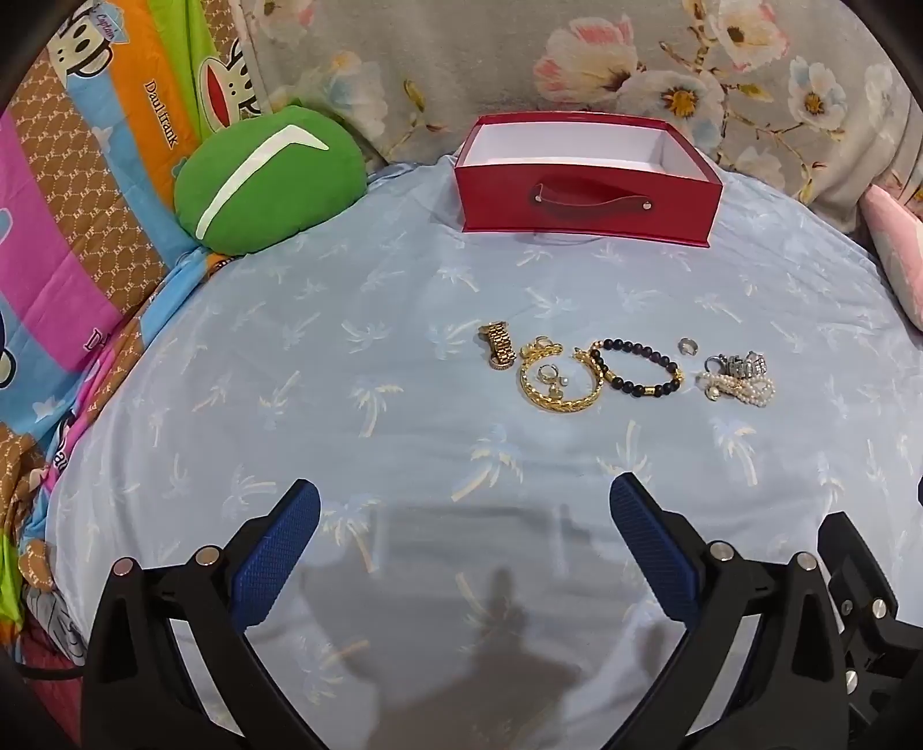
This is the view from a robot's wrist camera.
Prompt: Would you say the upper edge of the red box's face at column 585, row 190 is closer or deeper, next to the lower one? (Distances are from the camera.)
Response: closer

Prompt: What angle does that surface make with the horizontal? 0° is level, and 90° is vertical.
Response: 83 degrees

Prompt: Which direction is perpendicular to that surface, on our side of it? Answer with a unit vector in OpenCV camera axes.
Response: x=-0.19, y=0.82, z=-0.54

